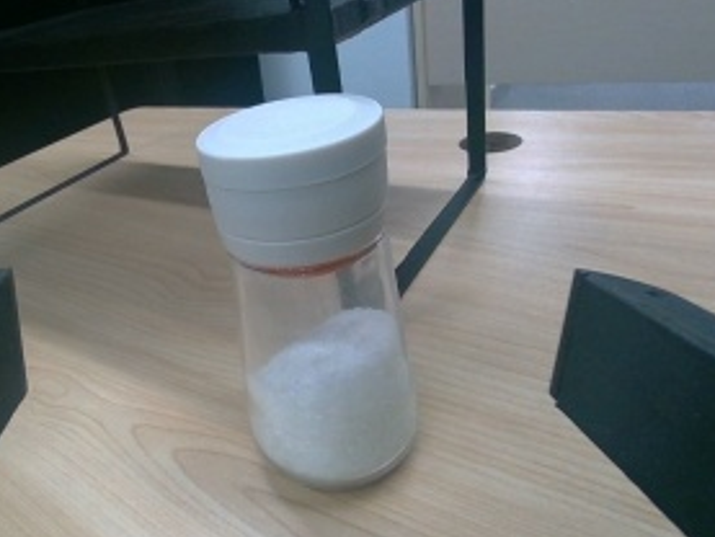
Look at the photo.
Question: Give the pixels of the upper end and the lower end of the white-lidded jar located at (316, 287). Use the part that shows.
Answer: (294, 97) and (340, 487)

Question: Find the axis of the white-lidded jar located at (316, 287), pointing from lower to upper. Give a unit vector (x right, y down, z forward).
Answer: [-0.06, -0.85, -0.52]

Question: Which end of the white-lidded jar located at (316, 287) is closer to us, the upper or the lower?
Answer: Upper.

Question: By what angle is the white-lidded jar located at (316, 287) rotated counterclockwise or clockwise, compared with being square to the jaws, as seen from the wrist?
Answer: CCW by 10 degrees.

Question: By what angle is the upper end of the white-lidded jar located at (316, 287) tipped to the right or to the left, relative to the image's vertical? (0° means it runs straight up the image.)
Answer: Left by 7 degrees.

